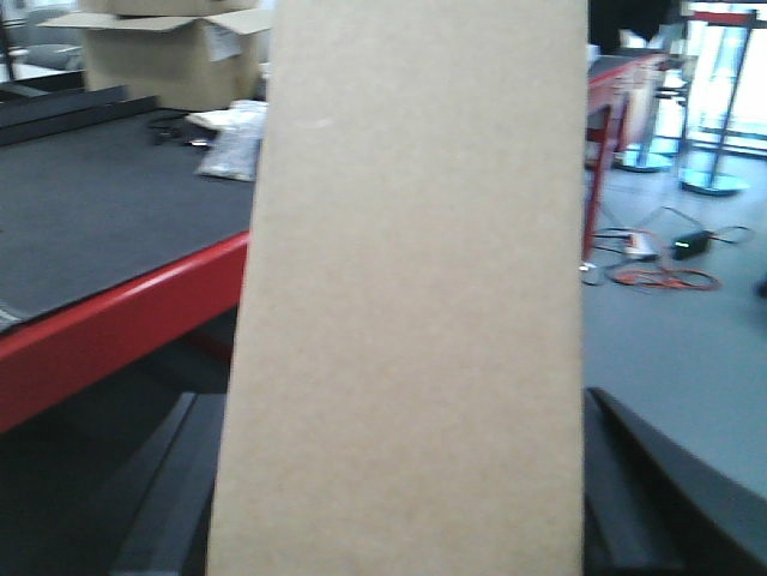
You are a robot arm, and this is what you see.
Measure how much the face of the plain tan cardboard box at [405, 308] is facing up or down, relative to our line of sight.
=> Up by 7°
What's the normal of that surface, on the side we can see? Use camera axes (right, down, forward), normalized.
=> x=-0.02, y=-0.17, z=-0.99
